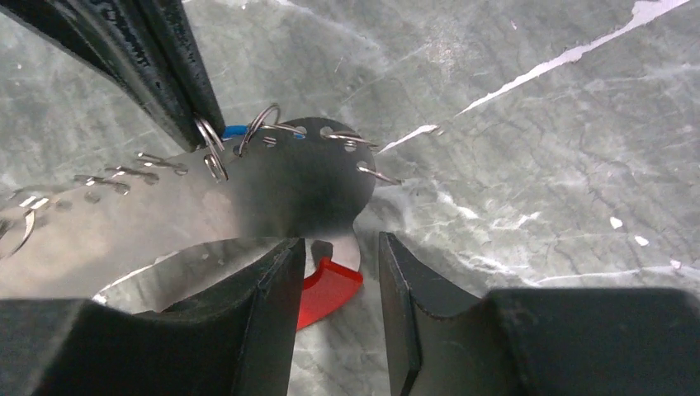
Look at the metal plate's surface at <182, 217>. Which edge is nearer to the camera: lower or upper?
upper
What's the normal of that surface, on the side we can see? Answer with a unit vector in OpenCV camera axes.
(0.21, 0.26, -0.94)
